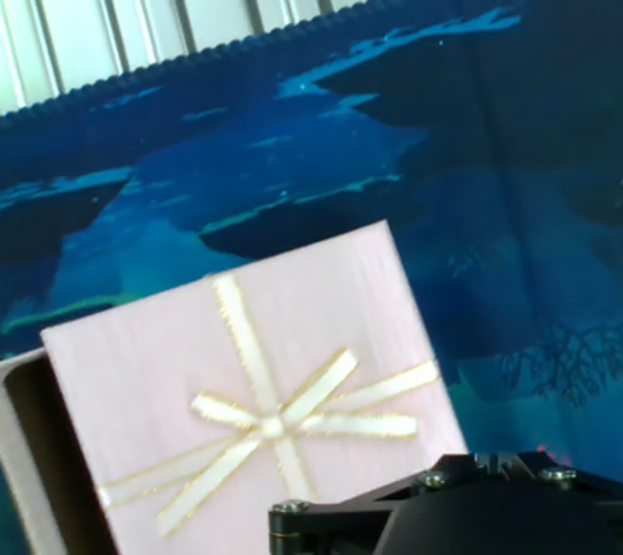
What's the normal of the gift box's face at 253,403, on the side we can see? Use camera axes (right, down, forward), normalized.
x=-0.03, y=-0.09, z=-1.00
